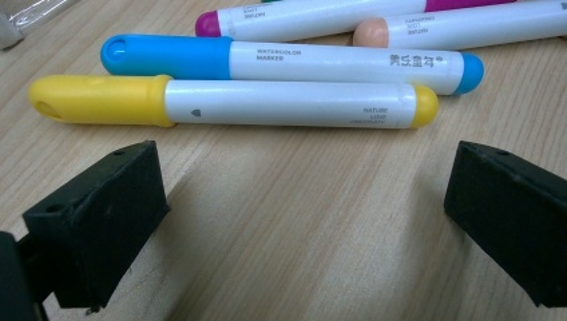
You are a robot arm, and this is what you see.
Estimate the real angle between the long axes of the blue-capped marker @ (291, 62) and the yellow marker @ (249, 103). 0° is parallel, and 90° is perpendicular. 1°
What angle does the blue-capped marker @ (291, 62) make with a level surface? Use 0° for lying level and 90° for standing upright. 1°
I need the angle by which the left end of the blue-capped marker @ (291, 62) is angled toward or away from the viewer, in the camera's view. toward by 2°
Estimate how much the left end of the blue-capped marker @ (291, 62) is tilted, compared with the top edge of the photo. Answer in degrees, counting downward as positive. -3
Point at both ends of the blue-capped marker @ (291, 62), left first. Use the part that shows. (101, 55) and (483, 72)
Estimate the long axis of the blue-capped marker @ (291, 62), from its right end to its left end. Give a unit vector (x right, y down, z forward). (-1.00, -0.04, -0.01)
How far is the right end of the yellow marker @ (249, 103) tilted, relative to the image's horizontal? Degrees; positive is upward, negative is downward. -1
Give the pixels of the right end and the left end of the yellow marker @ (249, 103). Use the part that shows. (437, 109) and (29, 98)
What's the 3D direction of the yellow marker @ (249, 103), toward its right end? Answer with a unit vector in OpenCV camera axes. (1.00, 0.02, 0.02)
